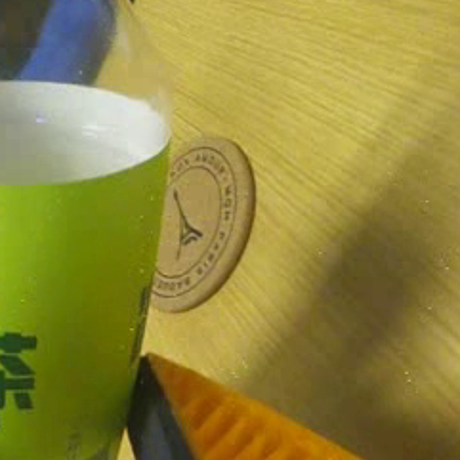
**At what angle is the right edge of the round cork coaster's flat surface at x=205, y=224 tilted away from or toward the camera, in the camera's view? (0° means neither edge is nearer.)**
Toward by 49°.

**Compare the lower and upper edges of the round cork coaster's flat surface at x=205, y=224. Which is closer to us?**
Lower.

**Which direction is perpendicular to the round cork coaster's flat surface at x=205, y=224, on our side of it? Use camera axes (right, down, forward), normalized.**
[-0.71, -0.19, -0.68]

